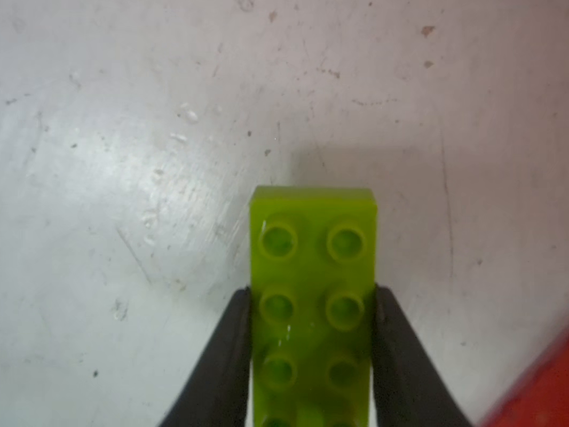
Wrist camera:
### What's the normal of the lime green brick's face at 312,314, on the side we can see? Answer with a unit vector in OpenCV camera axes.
x=-0.13, y=0.33, z=-0.94

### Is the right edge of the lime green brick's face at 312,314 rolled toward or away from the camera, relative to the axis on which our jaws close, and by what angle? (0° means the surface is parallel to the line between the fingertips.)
toward the camera by 5°

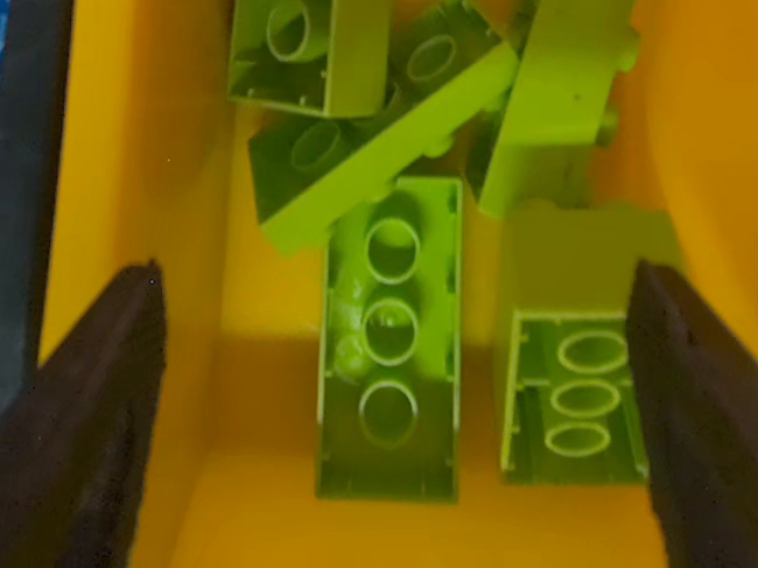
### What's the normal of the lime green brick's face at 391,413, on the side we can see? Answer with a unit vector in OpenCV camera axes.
x=-0.02, y=0.22, z=-0.98

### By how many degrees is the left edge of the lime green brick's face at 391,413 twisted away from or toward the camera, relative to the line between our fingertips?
away from the camera by 1°

